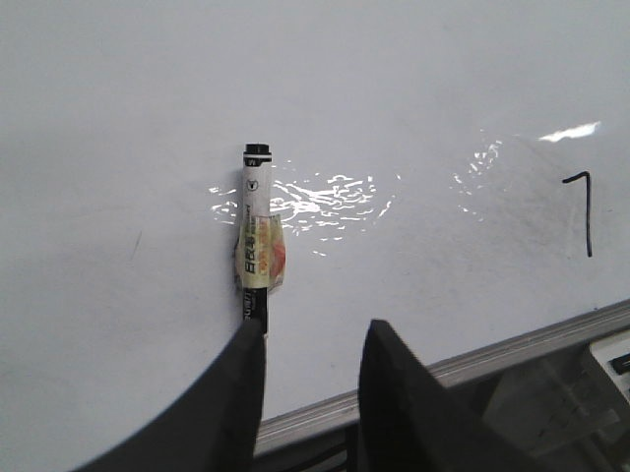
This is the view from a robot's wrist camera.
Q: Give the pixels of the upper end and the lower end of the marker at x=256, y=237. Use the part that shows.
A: x=258, y=144 and x=254, y=333
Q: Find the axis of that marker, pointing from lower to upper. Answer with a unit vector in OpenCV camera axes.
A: [0.03, -0.99, -0.17]
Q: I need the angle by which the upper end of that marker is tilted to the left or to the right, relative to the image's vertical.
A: Right by 1°.
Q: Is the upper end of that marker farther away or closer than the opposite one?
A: Closer.
